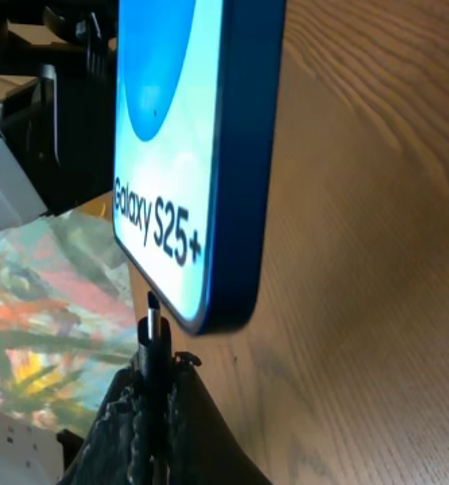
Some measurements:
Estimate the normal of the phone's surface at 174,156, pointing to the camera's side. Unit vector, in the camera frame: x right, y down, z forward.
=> [-0.91, 0.01, -0.41]
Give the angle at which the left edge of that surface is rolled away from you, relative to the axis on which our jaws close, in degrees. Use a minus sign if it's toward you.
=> 76
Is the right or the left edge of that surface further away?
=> the left edge
